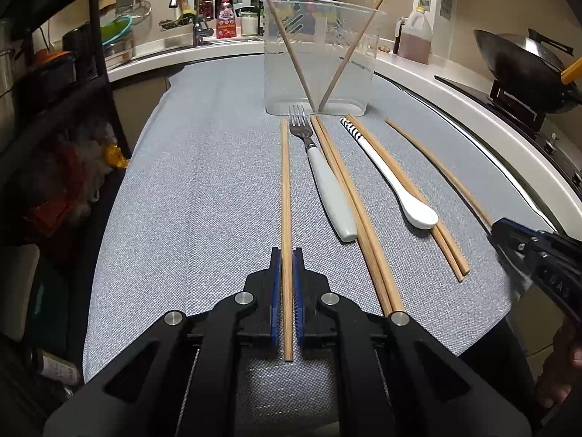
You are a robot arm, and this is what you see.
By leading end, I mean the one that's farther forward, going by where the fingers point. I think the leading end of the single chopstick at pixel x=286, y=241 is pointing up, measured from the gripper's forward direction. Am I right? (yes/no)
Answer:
Yes.
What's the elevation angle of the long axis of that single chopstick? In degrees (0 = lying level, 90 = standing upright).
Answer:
2°.
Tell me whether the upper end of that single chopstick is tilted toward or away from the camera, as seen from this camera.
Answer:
Away from the camera.
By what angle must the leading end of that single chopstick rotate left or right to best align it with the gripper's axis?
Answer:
Turn it right by 1°.
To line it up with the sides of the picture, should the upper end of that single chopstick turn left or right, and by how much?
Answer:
Turn it right by 1°.
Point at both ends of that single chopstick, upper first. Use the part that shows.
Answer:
x=284, y=119 and x=288, y=361
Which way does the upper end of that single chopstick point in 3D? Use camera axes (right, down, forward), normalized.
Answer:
(-0.02, -0.74, 0.67)
